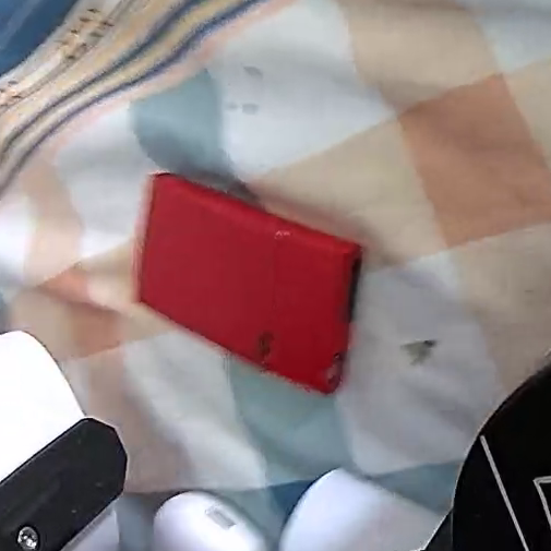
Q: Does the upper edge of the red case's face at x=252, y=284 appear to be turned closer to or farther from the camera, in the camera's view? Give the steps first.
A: Normal (right, down, forward): x=-0.64, y=0.10, z=-0.77
Result: closer to the camera
